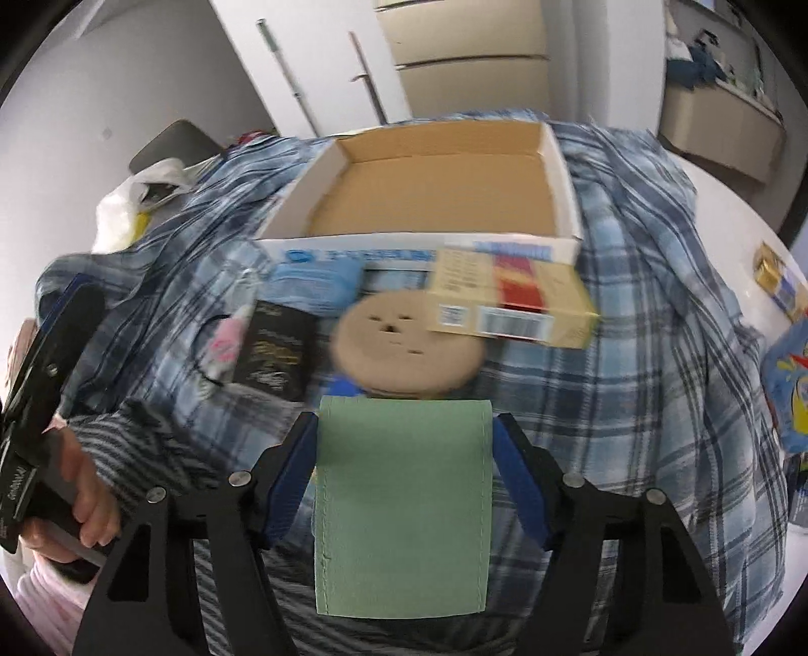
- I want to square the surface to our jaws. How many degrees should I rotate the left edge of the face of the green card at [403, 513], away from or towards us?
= Turn it towards us by 3 degrees
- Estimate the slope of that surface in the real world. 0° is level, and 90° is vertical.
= 13 degrees
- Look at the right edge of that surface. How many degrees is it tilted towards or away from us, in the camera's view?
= Towards by 3 degrees
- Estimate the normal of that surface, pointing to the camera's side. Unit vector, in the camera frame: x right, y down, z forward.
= (-0.05, -0.42, -0.91)
